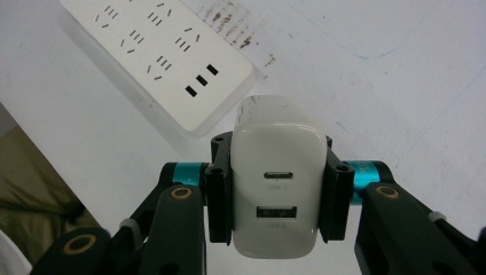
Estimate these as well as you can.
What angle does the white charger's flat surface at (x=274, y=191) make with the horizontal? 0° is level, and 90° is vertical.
27 degrees
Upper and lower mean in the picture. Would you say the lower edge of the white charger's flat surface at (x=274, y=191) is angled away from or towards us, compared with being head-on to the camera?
away from us
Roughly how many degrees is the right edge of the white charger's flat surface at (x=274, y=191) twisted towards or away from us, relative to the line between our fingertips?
towards us by 1 degree
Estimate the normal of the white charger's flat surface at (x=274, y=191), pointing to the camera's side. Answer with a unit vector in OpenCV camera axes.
(-0.02, 0.30, -0.95)
